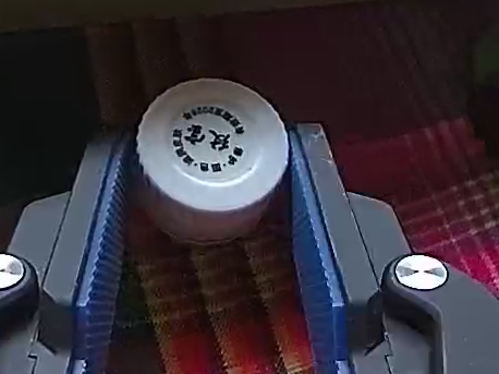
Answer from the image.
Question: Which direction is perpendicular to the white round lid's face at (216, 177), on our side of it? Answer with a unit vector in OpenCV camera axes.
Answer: (0.14, -0.40, -0.91)

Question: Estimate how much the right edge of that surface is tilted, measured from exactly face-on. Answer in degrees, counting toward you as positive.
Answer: -6

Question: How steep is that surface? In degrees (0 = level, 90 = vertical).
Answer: 3°

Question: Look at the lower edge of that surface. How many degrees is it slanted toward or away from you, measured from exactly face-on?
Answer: 25° toward me

